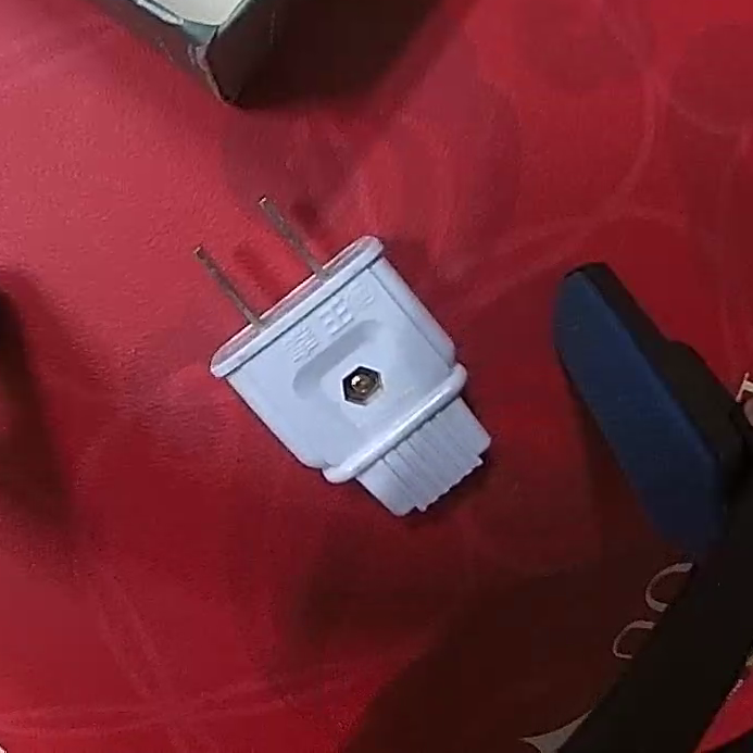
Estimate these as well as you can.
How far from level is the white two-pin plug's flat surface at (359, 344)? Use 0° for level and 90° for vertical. 2 deg.
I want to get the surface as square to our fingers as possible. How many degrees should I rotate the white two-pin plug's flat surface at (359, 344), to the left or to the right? Turn it 1 deg right.
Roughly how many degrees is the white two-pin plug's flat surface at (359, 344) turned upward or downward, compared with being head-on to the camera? 10 deg down.
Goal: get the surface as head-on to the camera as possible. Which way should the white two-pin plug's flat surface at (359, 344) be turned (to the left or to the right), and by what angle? Turn it 8 deg left.
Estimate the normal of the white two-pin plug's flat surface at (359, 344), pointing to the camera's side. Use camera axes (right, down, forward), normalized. x=0.16, y=0.22, z=-0.96
